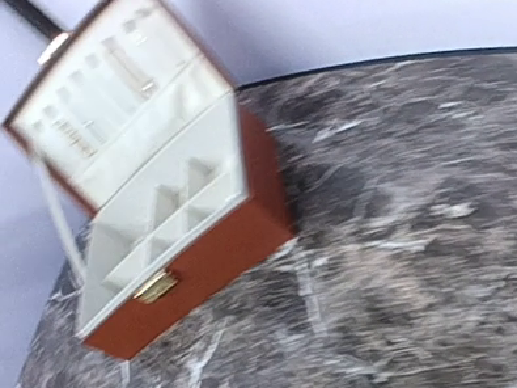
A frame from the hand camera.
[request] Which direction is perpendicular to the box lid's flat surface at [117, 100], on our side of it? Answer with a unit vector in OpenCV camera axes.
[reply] x=-0.06, y=0.42, z=-0.90
